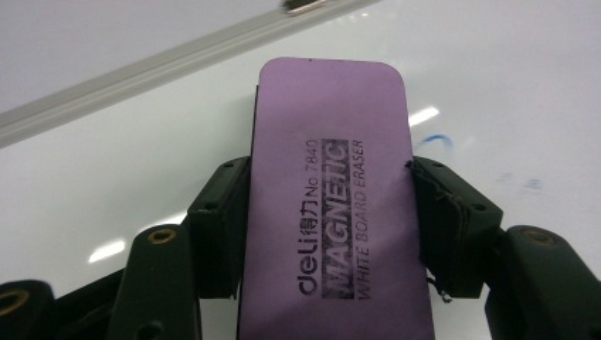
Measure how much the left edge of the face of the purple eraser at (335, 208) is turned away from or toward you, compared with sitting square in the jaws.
3 degrees toward me
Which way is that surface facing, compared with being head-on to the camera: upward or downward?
upward
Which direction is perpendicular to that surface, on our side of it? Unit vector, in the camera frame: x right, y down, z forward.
[0.05, -0.36, -0.93]
